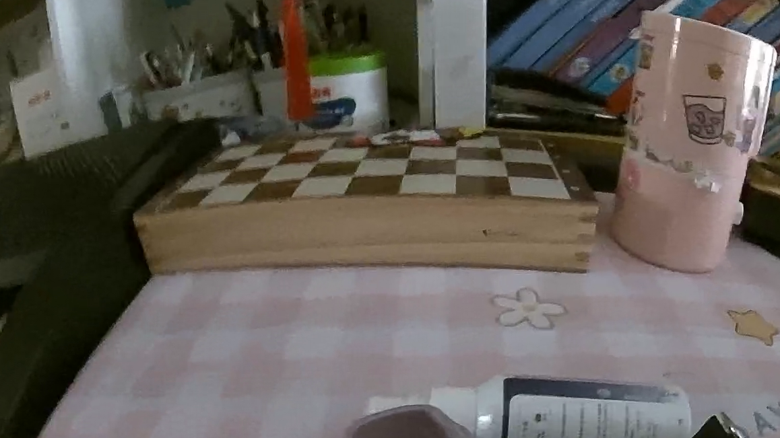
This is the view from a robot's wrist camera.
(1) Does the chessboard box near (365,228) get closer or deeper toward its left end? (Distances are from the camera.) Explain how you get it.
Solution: Ends: left (136,240); right (596,241)
Axis, right to left (right, down, forward): [-0.99, -0.02, 0.15]
Result: Deeper.
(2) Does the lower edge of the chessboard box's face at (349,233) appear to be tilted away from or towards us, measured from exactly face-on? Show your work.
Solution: Normal (right, down, forward): [-0.12, 0.33, -0.94]
Result: Away from us.
